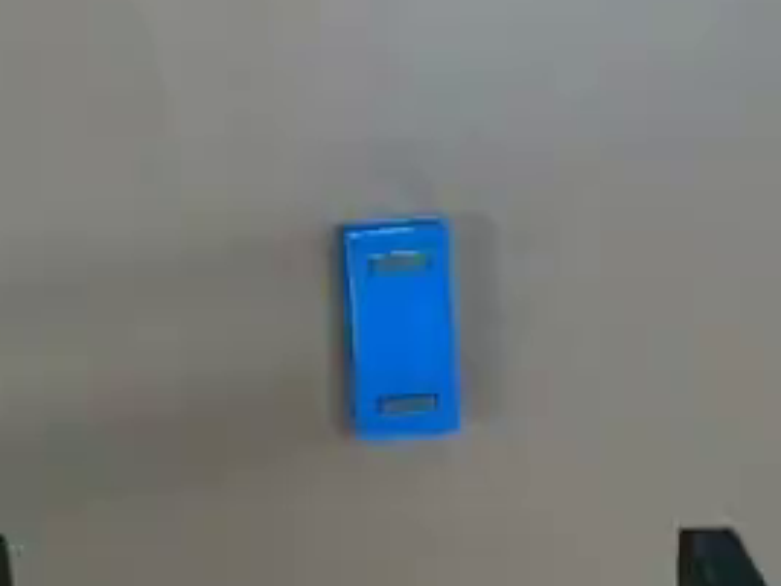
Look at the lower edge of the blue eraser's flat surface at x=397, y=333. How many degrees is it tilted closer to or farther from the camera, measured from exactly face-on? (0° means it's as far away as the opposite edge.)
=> Farther by 15°.
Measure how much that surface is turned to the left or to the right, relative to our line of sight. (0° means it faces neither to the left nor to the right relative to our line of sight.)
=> Right by 2°.
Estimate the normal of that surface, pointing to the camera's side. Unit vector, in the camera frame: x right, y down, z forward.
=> x=0.03, y=0.22, z=-0.97
